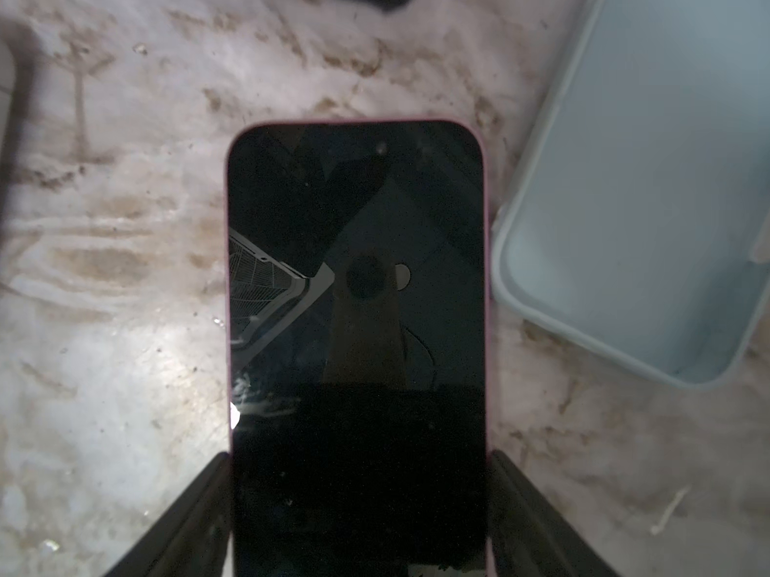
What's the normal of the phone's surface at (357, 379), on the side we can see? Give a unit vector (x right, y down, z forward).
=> [0.09, 0.03, -1.00]
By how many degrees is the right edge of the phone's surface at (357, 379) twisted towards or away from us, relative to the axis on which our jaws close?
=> 0°
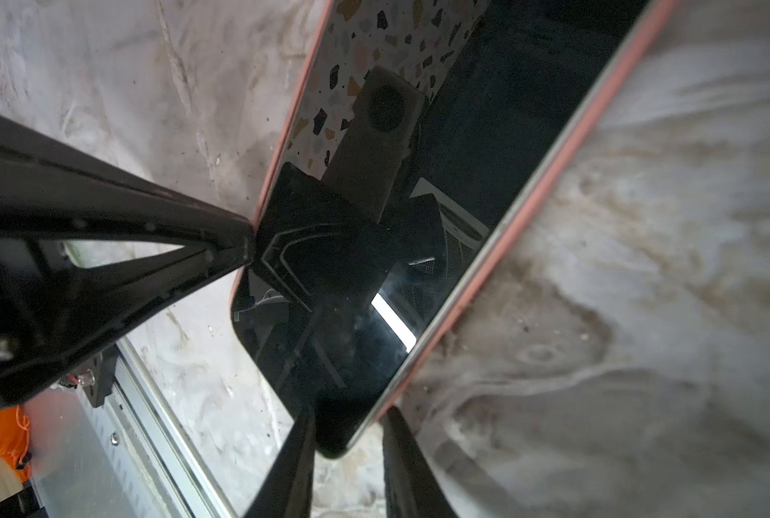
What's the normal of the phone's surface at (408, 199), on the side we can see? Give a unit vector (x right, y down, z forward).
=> [-0.41, 0.06, -0.91]
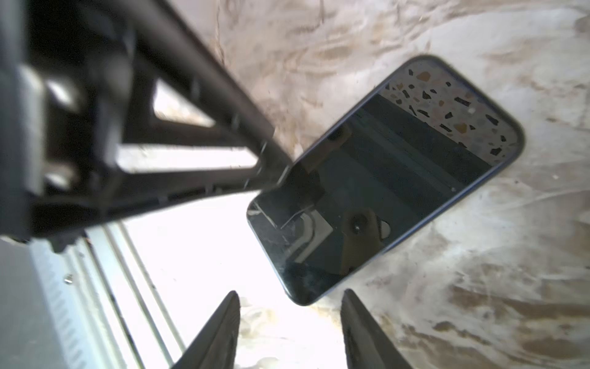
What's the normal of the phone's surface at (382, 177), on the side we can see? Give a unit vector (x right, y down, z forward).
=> [-0.32, -0.14, -0.94]
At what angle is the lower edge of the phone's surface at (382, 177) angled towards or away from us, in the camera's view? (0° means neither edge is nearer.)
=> 10° towards
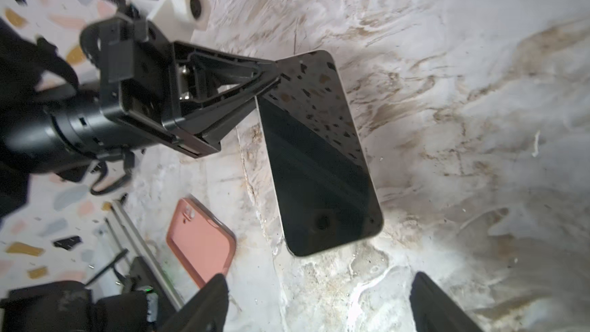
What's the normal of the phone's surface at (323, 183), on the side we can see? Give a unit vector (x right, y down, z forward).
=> [-0.08, -0.26, -0.96]
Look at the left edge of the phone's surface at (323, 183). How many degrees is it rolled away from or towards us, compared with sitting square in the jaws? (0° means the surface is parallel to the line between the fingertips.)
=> 1° towards
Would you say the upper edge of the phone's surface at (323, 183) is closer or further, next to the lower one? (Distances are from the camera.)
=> Further
